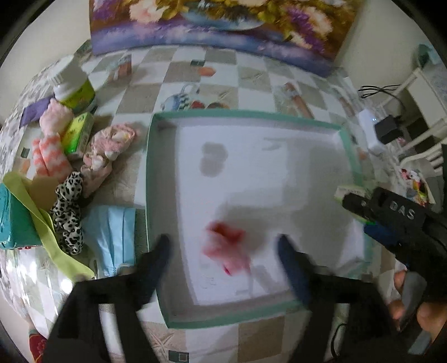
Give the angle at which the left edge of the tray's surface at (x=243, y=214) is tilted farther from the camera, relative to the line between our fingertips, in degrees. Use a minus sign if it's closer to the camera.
-8
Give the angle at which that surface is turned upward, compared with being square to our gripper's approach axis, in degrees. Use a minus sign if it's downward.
29
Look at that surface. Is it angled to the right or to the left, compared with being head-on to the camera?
To the right
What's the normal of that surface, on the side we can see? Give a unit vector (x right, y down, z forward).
(0.16, -0.30, -0.94)
